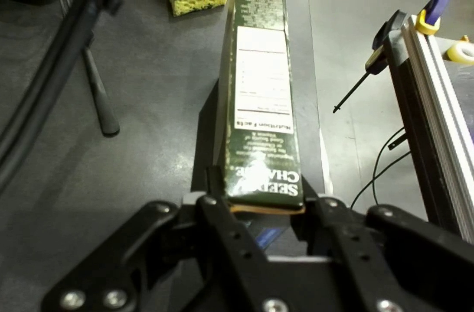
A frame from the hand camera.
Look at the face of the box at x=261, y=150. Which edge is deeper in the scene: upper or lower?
upper
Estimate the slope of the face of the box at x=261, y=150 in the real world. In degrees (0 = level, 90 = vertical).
8 degrees
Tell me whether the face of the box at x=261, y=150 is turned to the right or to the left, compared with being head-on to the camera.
right
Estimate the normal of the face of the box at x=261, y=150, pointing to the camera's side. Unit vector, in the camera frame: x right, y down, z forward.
x=0.12, y=-0.55, z=-0.82
